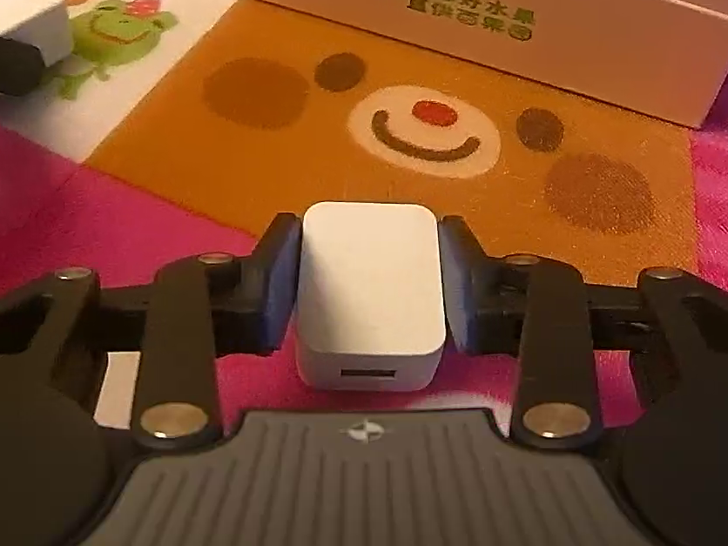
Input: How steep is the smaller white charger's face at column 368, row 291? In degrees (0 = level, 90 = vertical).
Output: 10 deg.
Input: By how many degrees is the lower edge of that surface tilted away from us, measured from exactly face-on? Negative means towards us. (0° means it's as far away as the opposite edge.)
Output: -23
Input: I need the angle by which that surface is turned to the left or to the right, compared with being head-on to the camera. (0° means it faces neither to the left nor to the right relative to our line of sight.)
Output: Right by 1 deg.
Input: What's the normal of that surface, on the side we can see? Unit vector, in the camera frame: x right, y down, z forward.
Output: [0.02, -0.42, -0.91]
